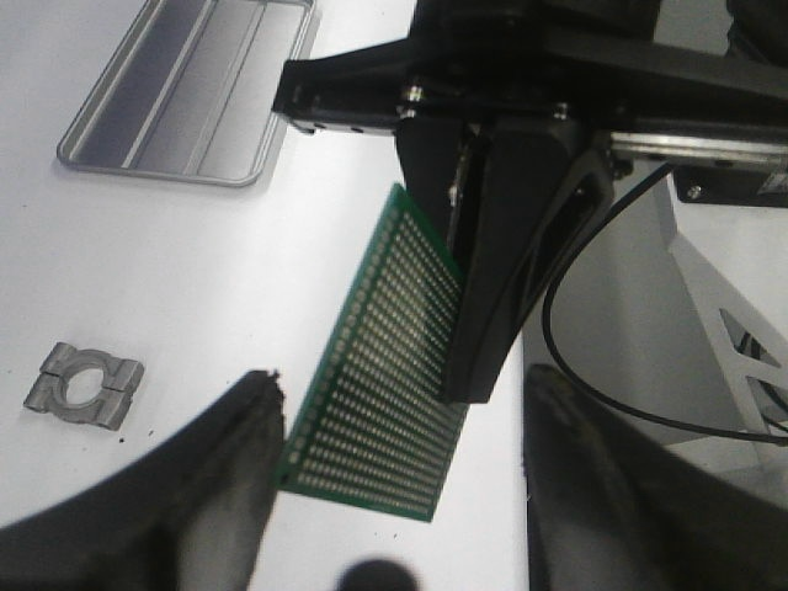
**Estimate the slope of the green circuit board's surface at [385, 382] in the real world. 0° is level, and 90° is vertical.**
72°

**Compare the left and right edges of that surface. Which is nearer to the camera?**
The left edge

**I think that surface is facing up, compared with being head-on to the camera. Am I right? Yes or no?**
No

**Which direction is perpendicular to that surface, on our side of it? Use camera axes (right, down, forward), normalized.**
(0.82, 0.27, -0.50)

